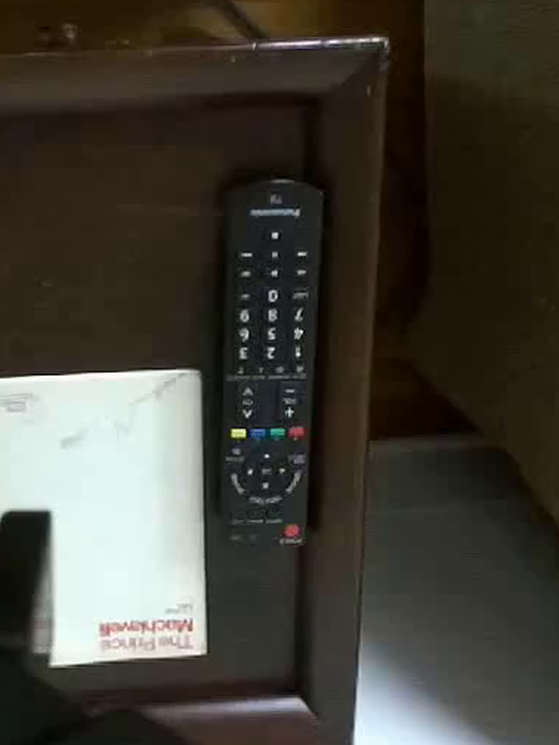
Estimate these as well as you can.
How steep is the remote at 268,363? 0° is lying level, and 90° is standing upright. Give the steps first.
Ends: upper 272,179; lower 264,544
Axis, lower to upper (right, down, forward): [0.02, -0.96, -0.29]
Up: [0.16, 0.34, -0.93]
Result: 3 degrees.
